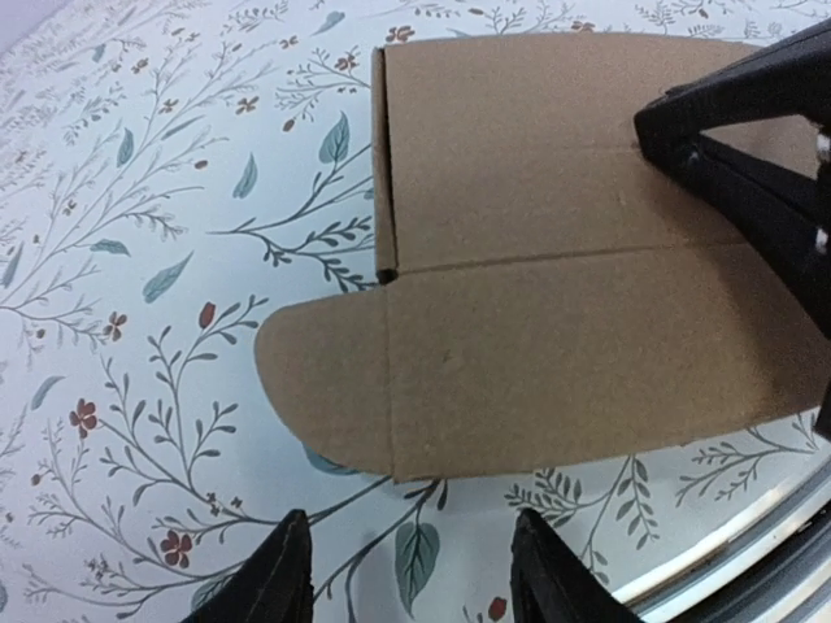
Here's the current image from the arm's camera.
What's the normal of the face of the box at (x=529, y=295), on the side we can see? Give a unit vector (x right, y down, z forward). x=-0.14, y=-0.33, z=-0.93
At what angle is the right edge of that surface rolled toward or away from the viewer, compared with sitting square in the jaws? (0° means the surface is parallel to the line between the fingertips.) 8° toward the viewer
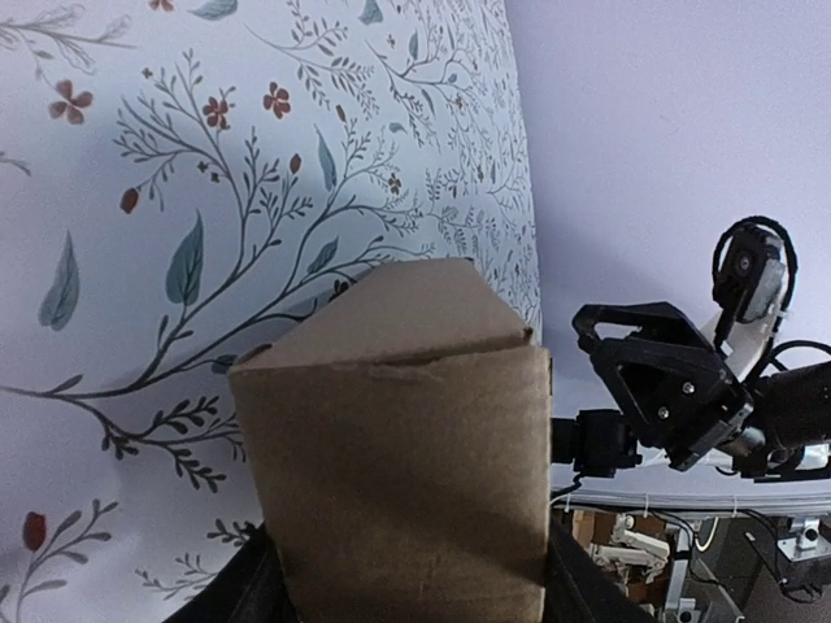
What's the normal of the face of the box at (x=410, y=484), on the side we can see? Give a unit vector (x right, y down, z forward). x=-0.01, y=0.15, z=-0.99
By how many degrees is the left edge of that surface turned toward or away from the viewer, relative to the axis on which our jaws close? 1° away from the viewer
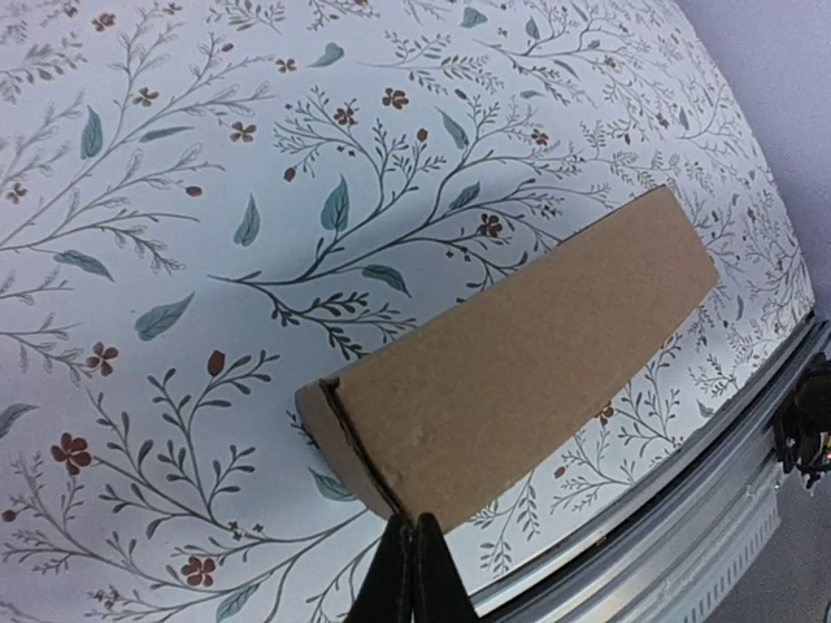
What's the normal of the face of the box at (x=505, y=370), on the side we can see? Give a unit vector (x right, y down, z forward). x=0.32, y=-0.28, z=-0.91
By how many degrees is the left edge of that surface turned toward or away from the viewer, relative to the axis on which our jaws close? 18° toward the viewer
